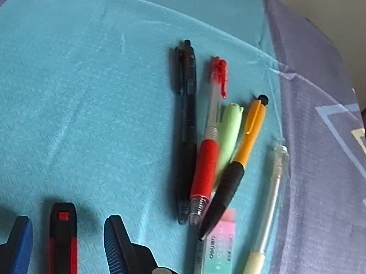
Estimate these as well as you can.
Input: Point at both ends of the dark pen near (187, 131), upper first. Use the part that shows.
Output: (184, 39) and (181, 223)
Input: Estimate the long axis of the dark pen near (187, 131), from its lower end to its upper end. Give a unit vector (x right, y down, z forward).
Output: [0.03, -0.85, 0.53]
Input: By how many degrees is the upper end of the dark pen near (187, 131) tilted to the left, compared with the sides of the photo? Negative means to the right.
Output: -1
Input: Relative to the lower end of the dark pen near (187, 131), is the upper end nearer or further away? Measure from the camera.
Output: Further away
